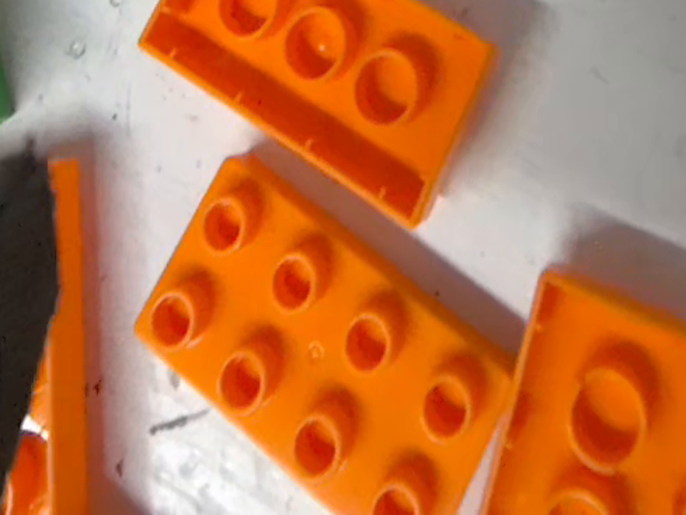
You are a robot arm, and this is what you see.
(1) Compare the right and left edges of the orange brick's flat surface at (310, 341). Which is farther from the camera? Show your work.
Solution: Normal (right, down, forward): x=-0.31, y=0.09, z=-0.95
Result: The left edge.
